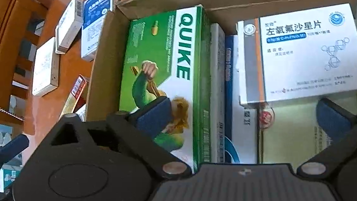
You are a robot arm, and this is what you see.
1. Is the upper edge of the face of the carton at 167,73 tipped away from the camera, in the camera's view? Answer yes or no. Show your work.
Normal (right, down, forward): x=-0.47, y=-0.19, z=-0.86
Result: Yes.
